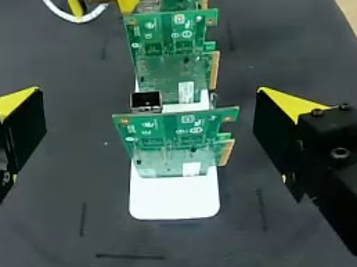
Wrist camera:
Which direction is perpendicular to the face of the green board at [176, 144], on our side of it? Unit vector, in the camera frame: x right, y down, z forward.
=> x=0.05, y=0.90, z=-0.42
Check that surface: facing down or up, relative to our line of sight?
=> Down.
